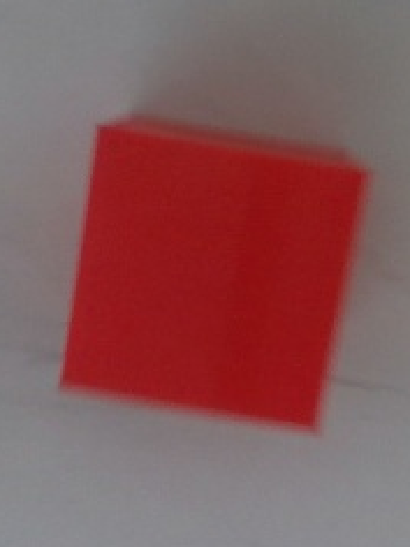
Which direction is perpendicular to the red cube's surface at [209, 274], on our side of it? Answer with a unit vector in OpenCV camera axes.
[-0.01, 0.24, -0.97]
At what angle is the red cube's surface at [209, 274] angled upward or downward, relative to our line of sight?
14° down
